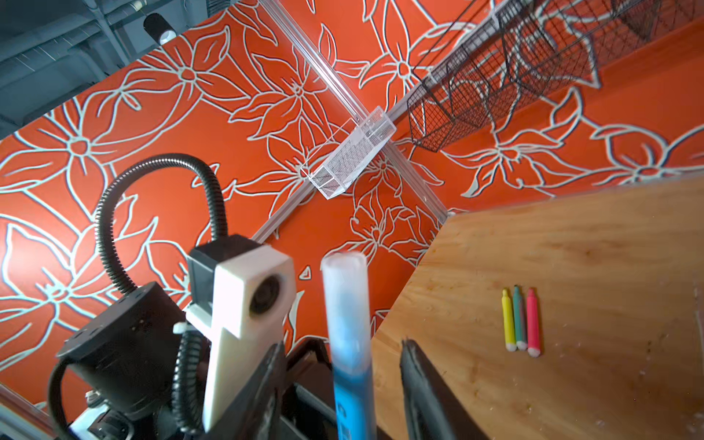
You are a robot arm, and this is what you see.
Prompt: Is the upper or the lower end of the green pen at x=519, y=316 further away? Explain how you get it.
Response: Ends: lower x=522, y=350; upper x=516, y=285
Axis, upper to lower (right, down, forward): (-0.41, 0.59, -0.70)
Result: upper

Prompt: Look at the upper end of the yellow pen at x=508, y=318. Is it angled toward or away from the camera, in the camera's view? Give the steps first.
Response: Ends: upper x=505, y=288; lower x=511, y=351
Axis, lower to upper (right, down, forward): (0.37, -0.59, 0.72)
Result: away

